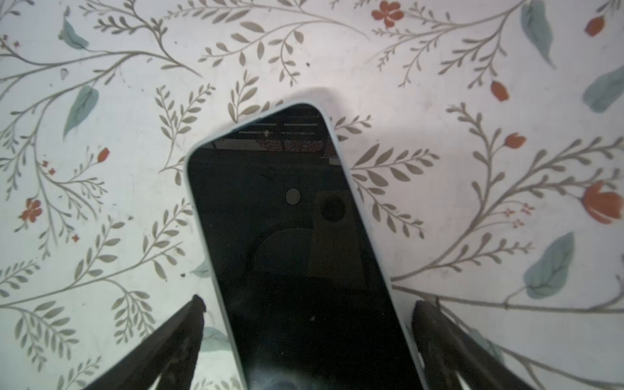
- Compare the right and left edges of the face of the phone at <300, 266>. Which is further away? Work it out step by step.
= Normal (right, down, forward): (-0.11, -0.06, -0.99)
Result: left
